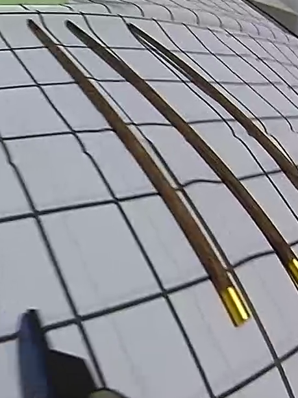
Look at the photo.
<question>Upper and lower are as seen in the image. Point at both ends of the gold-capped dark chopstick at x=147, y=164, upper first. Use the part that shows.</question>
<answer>x=28, y=21 and x=243, y=322</answer>
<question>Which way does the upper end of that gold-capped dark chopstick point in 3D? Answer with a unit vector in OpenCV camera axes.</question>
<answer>[-0.49, -0.74, 0.46]</answer>
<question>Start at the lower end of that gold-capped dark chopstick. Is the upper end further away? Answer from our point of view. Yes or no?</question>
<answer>Yes.</answer>
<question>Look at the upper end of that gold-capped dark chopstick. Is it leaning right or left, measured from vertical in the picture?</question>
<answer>Left.</answer>
